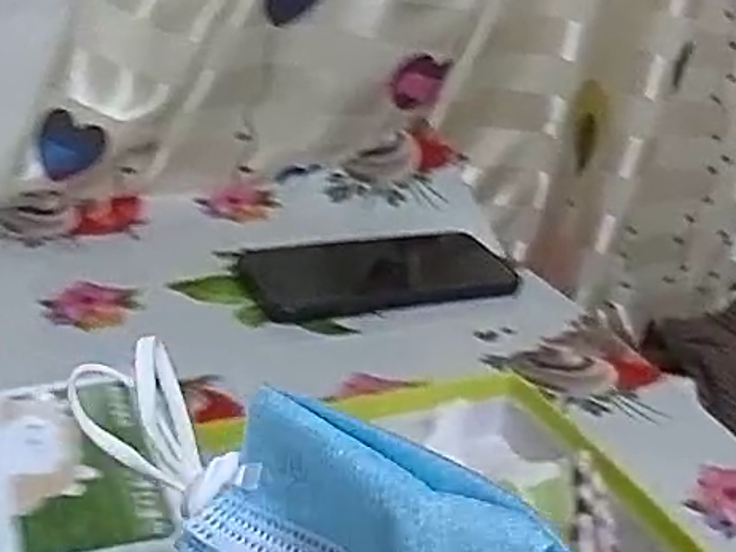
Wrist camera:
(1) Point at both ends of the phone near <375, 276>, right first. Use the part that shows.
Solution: <519, 262> and <232, 293>
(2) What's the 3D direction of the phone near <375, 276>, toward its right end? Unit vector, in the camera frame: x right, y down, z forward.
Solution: x=0.90, y=-0.10, z=0.41
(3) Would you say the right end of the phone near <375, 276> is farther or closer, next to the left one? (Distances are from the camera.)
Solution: farther
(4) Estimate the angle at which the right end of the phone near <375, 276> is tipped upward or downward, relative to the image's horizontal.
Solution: 6° up
